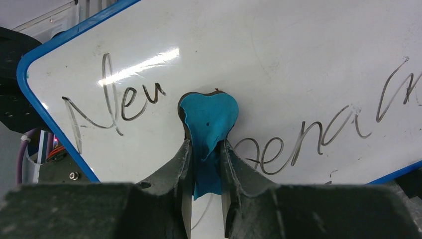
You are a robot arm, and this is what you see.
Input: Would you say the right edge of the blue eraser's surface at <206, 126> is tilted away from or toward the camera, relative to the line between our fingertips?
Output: Away
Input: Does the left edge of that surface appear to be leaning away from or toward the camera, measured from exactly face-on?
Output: Toward
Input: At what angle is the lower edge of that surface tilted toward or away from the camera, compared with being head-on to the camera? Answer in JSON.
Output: {"direction": "away", "degrees": 3}
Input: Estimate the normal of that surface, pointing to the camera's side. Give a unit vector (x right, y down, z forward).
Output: x=0.20, y=0.02, z=-0.98
